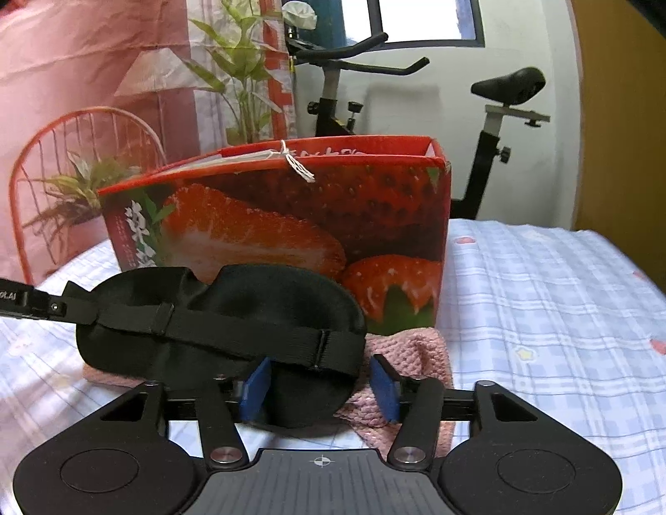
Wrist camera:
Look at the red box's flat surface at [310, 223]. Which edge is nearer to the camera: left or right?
right

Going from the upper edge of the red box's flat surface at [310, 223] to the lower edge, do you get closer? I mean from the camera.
no

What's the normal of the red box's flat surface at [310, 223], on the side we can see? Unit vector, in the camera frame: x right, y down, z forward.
x=-0.28, y=0.43, z=-0.86

